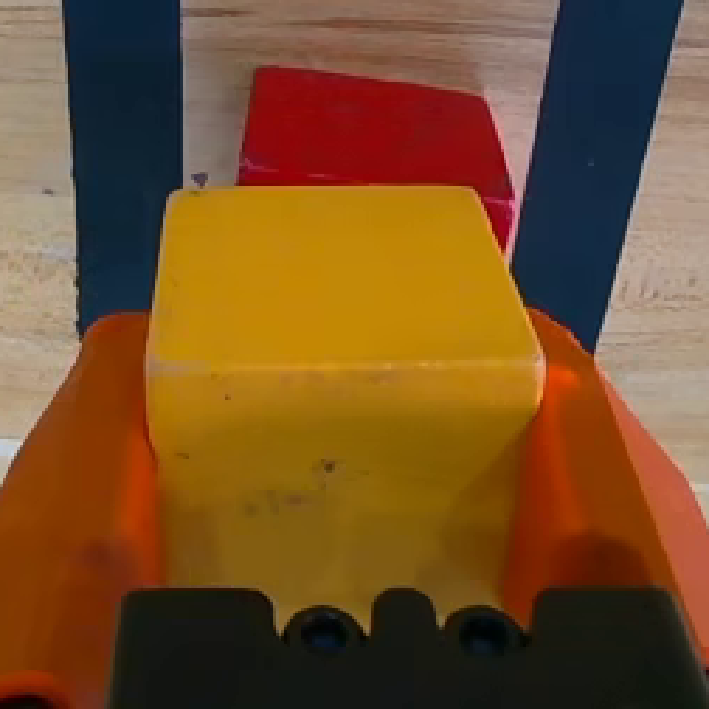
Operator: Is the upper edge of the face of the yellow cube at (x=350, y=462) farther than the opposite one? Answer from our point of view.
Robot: nope
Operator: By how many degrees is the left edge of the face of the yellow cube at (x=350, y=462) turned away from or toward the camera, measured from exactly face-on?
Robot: toward the camera by 6 deg
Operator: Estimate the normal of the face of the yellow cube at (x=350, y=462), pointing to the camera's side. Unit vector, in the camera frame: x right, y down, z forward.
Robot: x=0.08, y=0.55, z=-0.83
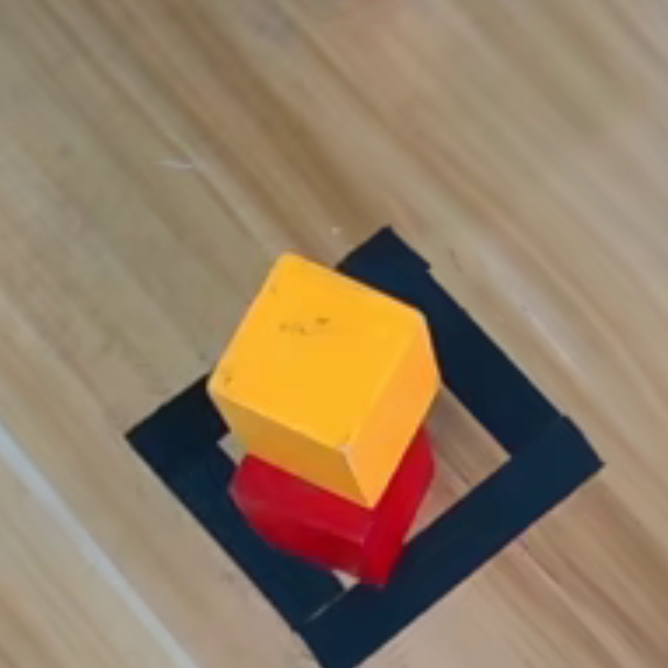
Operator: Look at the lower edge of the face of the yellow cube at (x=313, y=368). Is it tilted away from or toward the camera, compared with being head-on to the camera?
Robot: toward the camera
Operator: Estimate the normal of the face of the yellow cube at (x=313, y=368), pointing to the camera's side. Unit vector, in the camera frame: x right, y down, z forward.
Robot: x=-0.18, y=-0.47, z=-0.87
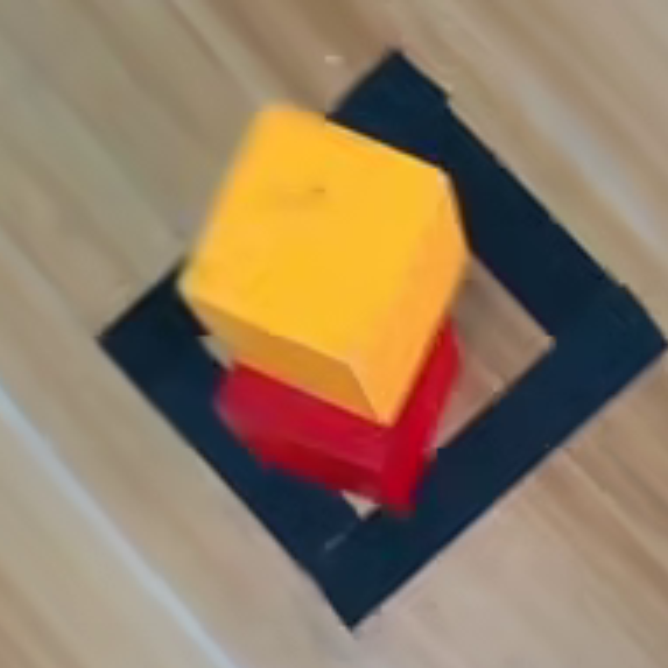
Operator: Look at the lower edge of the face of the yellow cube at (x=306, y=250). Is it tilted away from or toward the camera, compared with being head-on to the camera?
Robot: toward the camera
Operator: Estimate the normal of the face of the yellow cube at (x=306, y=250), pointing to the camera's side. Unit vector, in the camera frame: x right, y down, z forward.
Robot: x=-0.21, y=-0.37, z=-0.91
